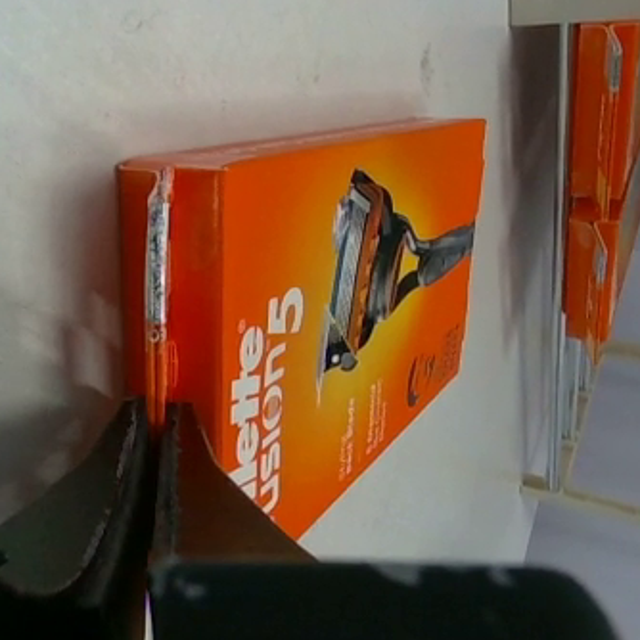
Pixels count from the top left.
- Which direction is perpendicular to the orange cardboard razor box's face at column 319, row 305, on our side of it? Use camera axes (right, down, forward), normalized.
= (0.90, 0.17, -0.41)
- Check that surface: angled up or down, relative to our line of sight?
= down
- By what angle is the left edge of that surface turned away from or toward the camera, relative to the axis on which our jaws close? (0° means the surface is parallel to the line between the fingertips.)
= toward the camera by 55°
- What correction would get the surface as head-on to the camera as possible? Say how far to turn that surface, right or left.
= turn it left by 65°
